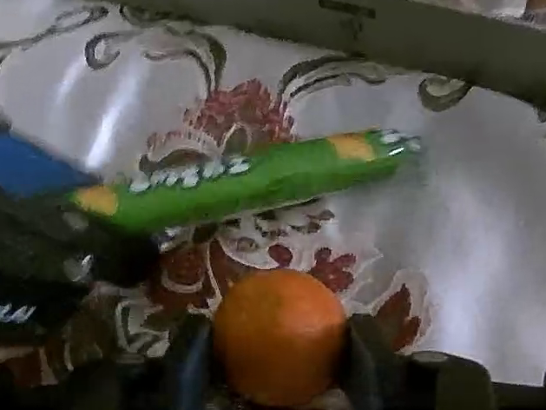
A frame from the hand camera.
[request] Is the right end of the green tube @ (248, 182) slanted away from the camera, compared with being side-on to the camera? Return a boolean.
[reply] true
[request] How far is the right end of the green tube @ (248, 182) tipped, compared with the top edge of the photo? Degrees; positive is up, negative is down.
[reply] 12
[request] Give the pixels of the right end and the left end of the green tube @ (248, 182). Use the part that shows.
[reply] (420, 145) and (76, 219)
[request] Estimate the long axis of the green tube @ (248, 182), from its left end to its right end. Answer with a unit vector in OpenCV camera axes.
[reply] (0.93, -0.21, 0.31)
